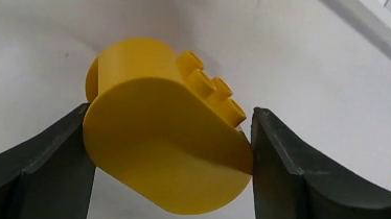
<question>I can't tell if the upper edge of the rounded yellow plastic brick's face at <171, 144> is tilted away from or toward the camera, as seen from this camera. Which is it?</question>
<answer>Toward</answer>
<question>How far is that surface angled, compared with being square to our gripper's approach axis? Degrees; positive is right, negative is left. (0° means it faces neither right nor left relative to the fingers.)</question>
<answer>6</answer>
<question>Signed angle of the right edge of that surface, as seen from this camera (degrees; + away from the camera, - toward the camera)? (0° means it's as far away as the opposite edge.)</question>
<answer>4</answer>
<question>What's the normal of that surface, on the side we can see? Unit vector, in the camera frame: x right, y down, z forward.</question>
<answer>(0.10, 0.53, -0.84)</answer>
